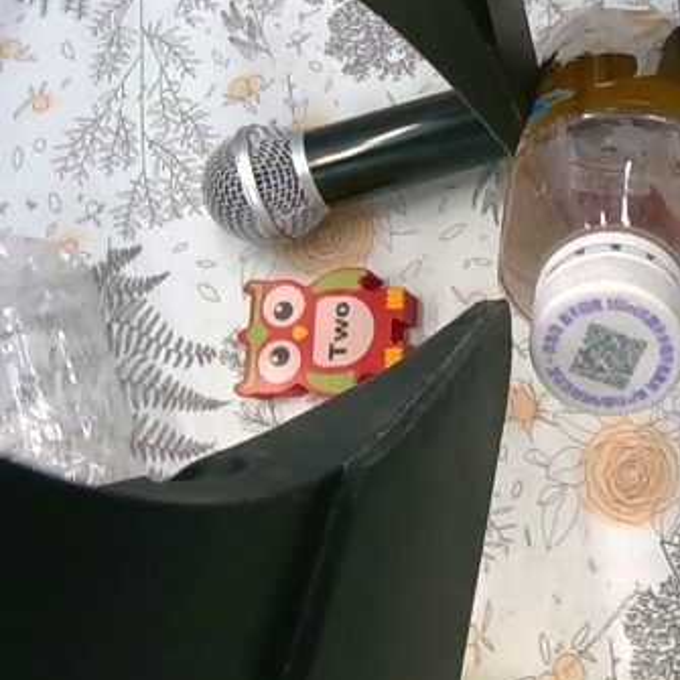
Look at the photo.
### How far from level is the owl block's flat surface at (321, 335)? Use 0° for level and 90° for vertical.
0°

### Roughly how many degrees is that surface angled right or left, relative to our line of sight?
left by 22°

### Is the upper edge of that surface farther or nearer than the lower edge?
farther

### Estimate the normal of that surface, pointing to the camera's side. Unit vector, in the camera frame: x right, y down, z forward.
(-0.35, -0.16, -0.92)

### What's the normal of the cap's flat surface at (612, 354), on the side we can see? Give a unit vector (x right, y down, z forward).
(-0.32, 0.54, -0.77)

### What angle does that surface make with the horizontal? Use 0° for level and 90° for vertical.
43°

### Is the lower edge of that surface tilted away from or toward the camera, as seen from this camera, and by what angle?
away by 34°

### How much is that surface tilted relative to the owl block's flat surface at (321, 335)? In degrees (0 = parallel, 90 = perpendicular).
42°

